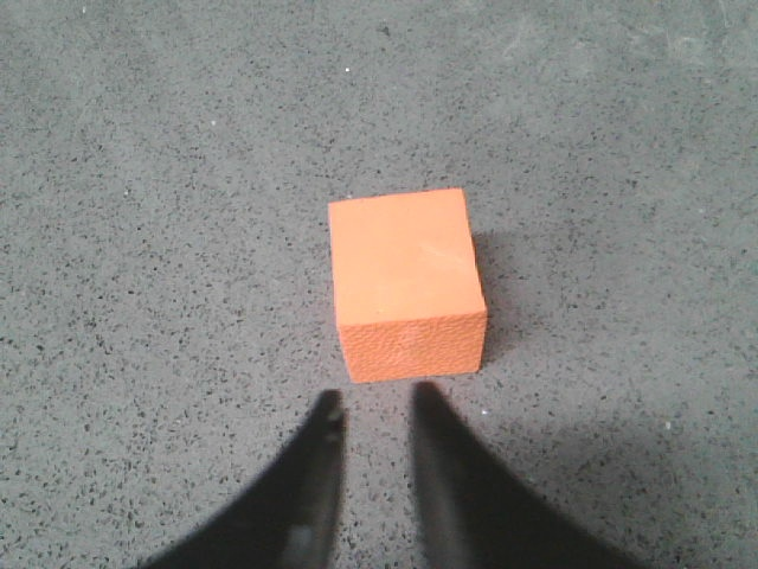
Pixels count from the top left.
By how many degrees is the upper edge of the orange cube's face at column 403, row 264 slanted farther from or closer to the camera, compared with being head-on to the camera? 34 degrees farther from the camera.
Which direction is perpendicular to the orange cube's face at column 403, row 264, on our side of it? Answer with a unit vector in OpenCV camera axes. (-0.07, -0.53, -0.85)
